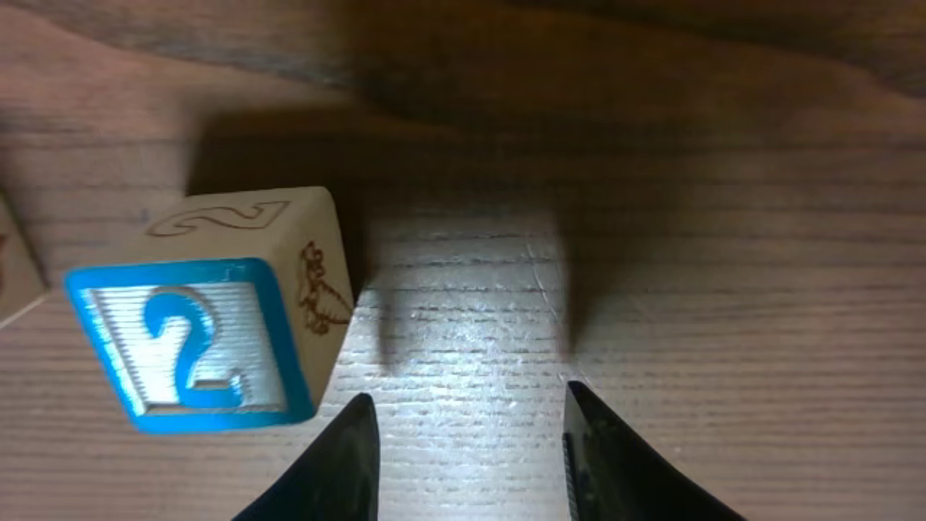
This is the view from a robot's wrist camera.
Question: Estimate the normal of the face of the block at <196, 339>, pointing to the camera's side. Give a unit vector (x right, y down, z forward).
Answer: (-0.02, 0.37, -0.93)

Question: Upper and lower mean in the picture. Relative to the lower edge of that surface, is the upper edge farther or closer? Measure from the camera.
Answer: closer

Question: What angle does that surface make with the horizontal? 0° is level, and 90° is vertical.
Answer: 4 degrees

